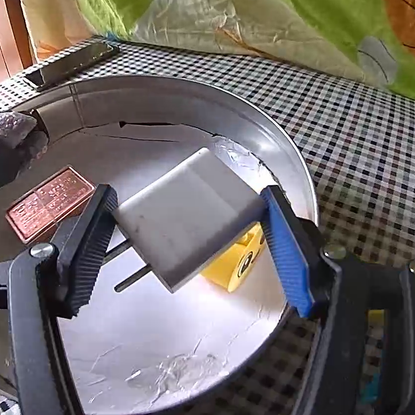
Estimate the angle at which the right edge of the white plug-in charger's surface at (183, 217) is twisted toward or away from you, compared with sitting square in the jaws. 2° toward
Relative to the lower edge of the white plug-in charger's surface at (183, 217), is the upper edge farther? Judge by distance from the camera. yes
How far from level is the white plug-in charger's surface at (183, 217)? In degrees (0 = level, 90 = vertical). 12°
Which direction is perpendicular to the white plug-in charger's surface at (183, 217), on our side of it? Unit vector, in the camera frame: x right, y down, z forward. x=0.03, y=-0.42, z=-0.91
